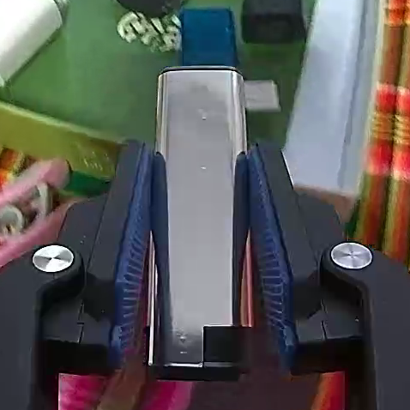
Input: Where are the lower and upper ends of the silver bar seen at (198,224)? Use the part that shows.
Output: (190,379) and (205,68)
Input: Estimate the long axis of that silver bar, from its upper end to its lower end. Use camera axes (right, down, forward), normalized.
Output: [-0.04, 0.93, -0.37]
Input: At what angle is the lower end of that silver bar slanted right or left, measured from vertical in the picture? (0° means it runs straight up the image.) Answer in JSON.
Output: {"direction": "left", "degrees": 3}
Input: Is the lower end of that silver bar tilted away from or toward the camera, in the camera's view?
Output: toward
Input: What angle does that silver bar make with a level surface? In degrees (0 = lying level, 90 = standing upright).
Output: 1 deg
